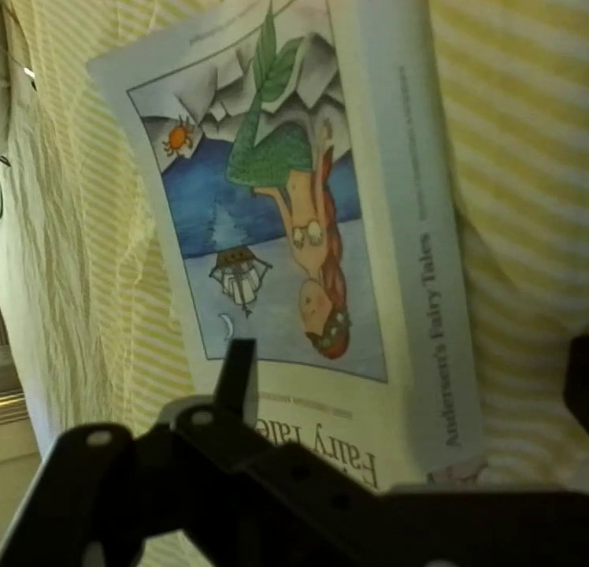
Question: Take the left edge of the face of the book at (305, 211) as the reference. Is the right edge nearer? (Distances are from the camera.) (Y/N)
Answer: Y

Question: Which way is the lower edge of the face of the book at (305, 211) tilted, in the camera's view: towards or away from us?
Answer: away

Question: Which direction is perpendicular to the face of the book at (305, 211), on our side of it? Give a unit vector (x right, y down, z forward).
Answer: [-0.61, 0.35, -0.71]

